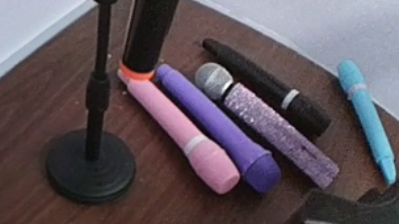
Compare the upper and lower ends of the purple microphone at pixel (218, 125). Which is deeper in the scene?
Upper.
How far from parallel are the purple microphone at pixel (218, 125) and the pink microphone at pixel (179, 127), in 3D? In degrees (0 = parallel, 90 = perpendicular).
1°.
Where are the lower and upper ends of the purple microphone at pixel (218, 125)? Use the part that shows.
(274, 186) and (158, 68)
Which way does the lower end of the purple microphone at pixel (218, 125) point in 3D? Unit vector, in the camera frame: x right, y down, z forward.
x=0.60, y=0.59, z=-0.54
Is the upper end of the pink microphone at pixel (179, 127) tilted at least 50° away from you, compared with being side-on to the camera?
No.
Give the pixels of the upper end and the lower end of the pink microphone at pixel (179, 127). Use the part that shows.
(122, 70) and (232, 188)
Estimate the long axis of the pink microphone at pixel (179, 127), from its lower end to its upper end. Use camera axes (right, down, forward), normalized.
x=-0.61, y=-0.60, z=0.52
